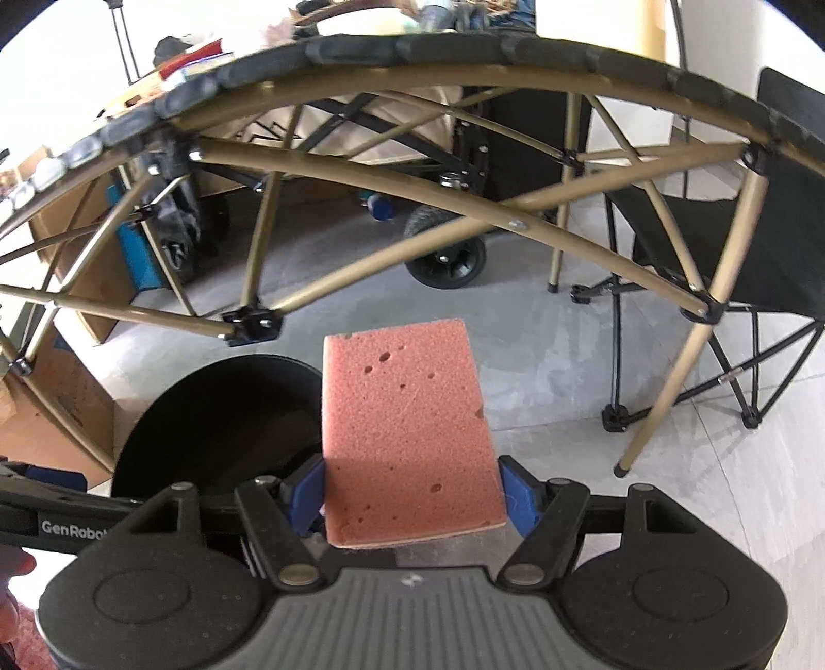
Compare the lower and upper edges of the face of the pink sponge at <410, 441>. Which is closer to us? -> the lower edge
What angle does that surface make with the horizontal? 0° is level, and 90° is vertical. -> 8 degrees
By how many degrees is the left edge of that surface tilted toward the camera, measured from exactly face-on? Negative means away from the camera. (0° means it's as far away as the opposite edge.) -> -4
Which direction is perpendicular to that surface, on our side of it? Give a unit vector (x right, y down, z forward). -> (-0.06, -0.62, -0.78)
